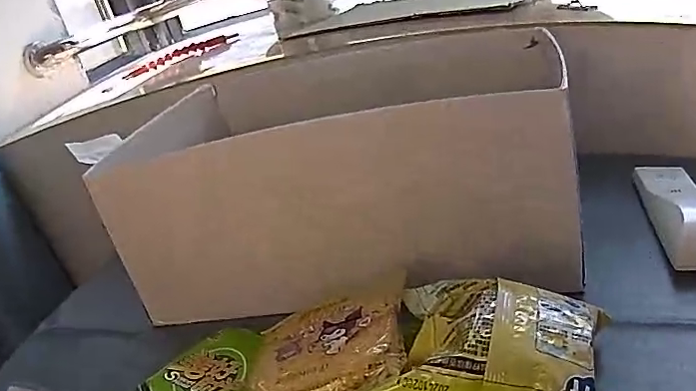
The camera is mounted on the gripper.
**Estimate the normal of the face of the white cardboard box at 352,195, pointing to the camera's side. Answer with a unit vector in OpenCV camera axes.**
[-0.18, 0.42, -0.89]

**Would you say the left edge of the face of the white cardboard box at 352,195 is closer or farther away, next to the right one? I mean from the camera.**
Farther away.

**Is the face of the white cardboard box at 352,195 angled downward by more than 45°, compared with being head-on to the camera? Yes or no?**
No.

